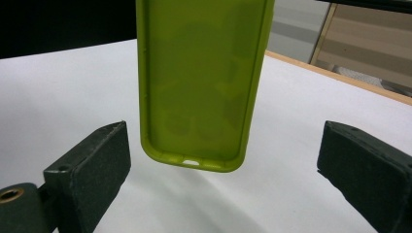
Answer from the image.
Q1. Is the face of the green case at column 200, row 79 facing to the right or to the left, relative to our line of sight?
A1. left

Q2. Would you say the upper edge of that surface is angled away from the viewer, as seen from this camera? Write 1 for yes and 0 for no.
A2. 0

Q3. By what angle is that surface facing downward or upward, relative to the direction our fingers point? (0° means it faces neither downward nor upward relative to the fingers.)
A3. 4 deg down

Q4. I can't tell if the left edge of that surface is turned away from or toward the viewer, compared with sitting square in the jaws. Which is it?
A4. away

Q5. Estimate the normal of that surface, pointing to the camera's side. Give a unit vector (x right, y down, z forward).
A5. x=-0.15, y=0.37, z=-0.91

